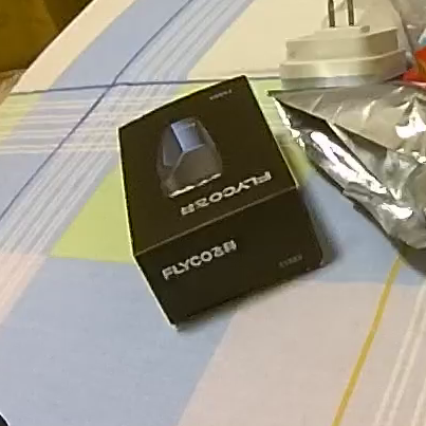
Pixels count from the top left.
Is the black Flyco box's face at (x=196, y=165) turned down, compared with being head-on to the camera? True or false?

False.

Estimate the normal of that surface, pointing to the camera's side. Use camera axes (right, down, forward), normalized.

x=-0.35, y=-0.75, z=-0.55

